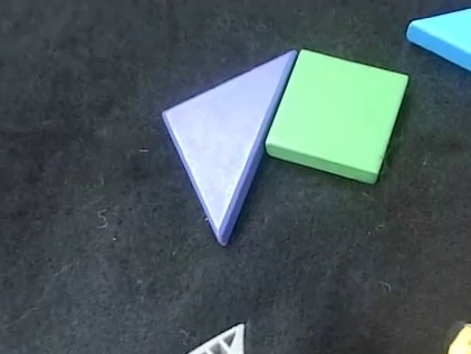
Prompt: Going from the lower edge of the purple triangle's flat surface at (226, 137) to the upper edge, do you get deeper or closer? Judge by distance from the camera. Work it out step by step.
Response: Normal (right, down, forward): [-0.16, -0.33, -0.93]
Result: deeper

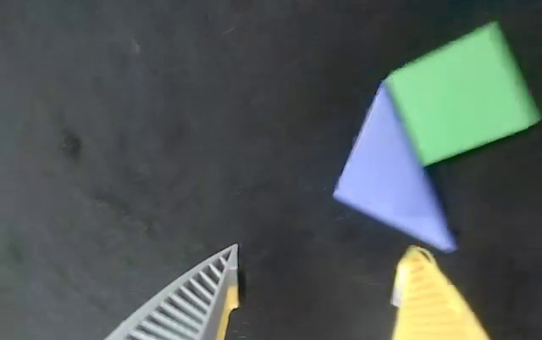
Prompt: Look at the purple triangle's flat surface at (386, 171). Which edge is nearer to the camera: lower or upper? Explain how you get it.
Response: Normal (right, down, forward): [-0.35, 0.17, -0.92]
Result: the upper edge

